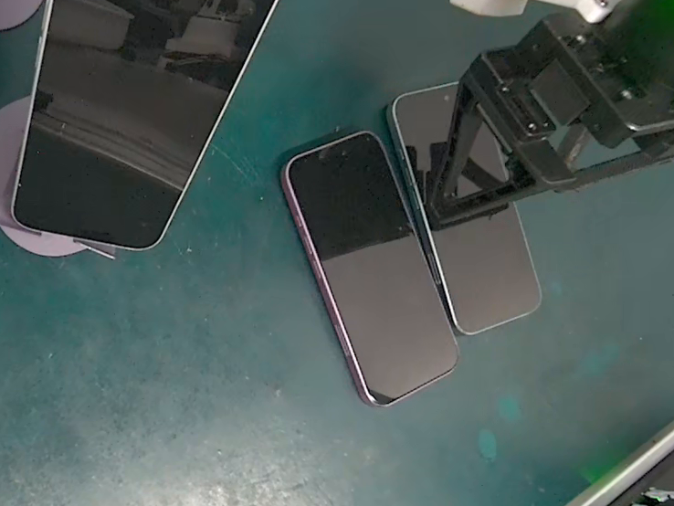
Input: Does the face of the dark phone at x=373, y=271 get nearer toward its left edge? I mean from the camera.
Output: Yes
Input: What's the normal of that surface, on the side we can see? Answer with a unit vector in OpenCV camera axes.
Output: (0.54, -0.17, -0.82)
